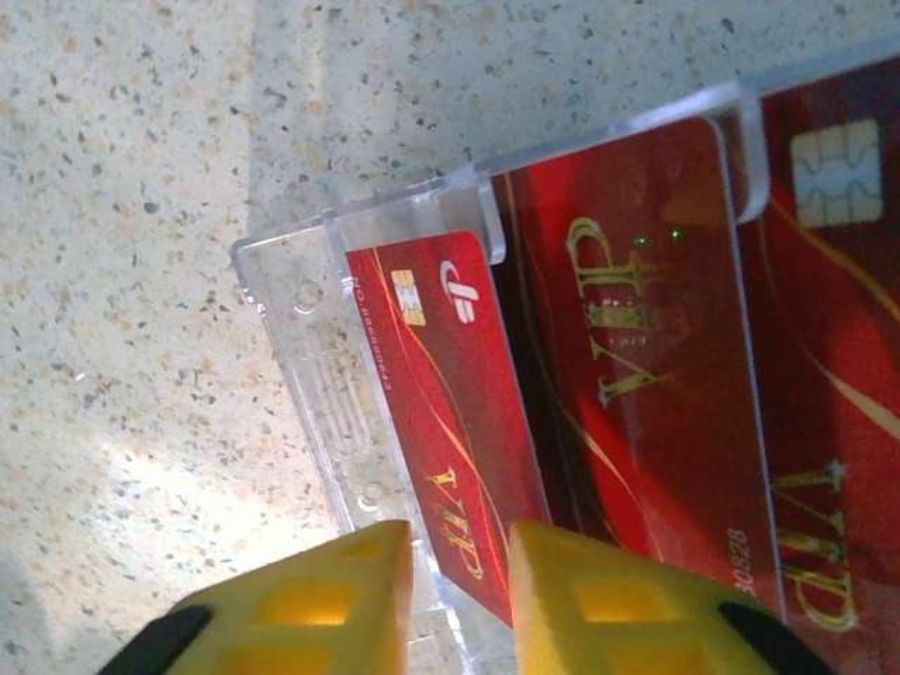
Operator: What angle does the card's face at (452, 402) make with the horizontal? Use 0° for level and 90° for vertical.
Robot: 59 degrees
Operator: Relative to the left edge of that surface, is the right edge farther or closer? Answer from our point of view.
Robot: closer
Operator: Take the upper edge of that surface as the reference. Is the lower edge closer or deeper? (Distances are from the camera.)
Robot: deeper
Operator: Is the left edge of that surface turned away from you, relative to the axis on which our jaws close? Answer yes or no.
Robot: yes
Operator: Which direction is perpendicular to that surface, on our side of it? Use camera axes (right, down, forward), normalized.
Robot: [-0.79, 0.34, -0.51]
